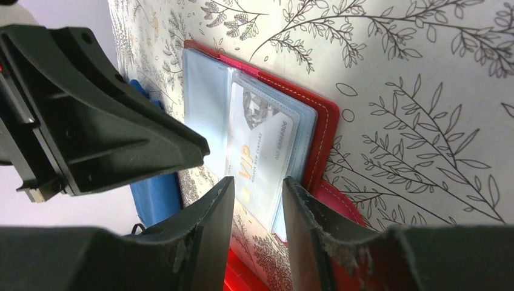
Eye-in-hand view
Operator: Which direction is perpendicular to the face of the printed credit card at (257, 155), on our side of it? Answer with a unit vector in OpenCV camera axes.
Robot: x=-0.79, y=0.24, z=-0.57
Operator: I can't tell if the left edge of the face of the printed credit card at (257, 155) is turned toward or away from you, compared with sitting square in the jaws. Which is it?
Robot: away
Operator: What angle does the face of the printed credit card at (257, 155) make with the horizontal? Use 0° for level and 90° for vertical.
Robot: 1 degree
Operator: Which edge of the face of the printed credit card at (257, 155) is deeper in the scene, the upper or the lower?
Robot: lower
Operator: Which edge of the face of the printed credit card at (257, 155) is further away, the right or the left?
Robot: left
